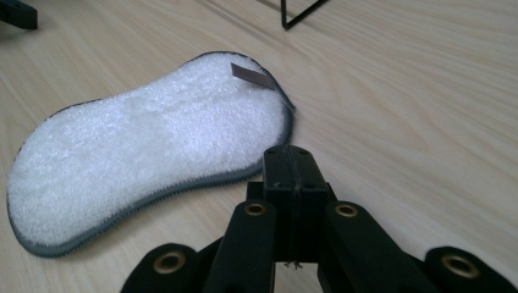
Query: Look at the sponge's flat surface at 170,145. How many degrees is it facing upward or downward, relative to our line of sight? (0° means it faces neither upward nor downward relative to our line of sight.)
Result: 31° upward.
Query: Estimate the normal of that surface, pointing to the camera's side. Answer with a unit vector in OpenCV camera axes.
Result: [-0.03, -0.49, -0.87]
